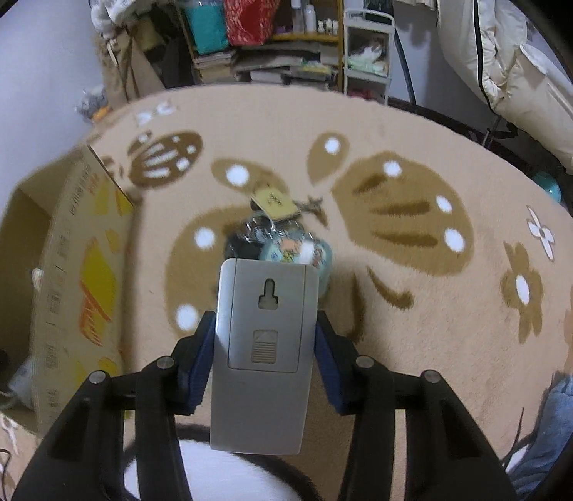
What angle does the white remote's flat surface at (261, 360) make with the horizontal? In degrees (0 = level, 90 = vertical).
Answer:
16 deg
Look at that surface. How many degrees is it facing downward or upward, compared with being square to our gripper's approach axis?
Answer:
27 deg up
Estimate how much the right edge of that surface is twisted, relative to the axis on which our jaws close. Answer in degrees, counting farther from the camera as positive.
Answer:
0
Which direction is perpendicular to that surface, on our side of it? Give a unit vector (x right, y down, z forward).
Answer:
x=0.10, y=-0.23, z=-0.97
